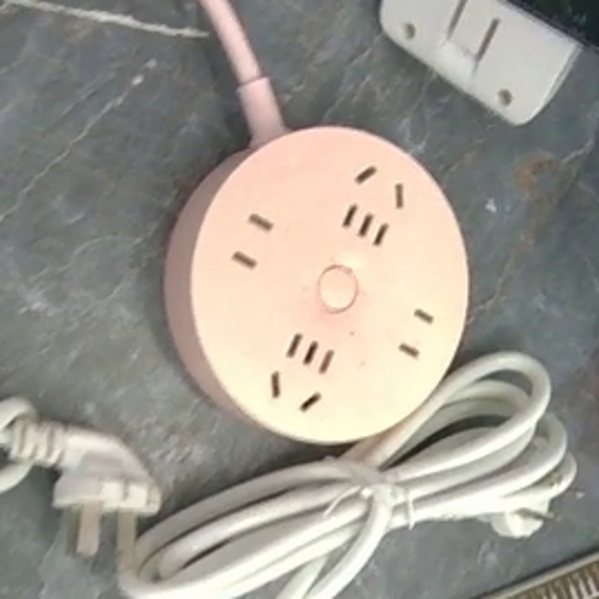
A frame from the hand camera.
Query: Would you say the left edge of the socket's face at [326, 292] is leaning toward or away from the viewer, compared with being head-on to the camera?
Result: toward the viewer
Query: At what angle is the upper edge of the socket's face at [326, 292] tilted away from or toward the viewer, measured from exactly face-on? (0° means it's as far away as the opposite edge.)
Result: away from the viewer by 2 deg
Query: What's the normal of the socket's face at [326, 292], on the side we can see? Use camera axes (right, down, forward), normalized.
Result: [0.41, -0.03, -0.91]
